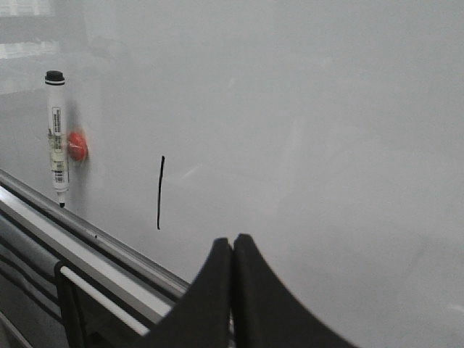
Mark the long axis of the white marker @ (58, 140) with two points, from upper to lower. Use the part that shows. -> (54, 70) and (61, 207)
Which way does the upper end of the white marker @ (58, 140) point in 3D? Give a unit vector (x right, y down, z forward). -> (0.18, -0.85, -0.49)
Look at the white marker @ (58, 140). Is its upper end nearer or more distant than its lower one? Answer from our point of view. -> Nearer.
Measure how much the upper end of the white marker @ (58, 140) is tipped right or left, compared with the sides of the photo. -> 3 degrees left.
